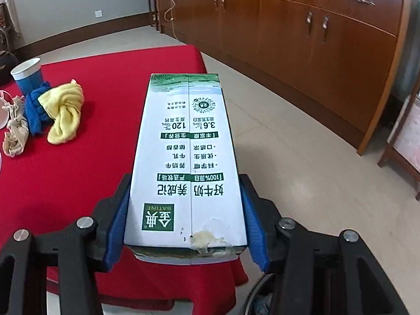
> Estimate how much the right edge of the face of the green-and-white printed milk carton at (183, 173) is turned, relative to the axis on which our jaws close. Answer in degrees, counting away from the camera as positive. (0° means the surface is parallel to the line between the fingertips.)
-1
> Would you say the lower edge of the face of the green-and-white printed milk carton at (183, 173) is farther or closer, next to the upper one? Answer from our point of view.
Closer.
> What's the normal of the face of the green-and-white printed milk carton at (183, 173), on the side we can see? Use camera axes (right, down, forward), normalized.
[0.06, -0.58, -0.81]
